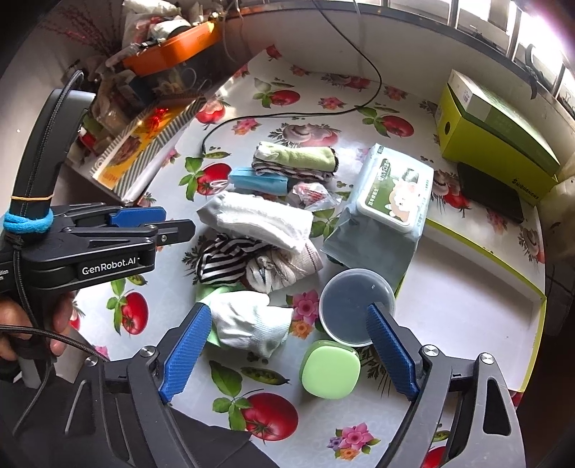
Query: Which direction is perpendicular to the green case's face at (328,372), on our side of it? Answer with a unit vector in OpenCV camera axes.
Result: (-0.13, -0.43, -0.89)
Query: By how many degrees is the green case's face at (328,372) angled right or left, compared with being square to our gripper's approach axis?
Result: 10° left
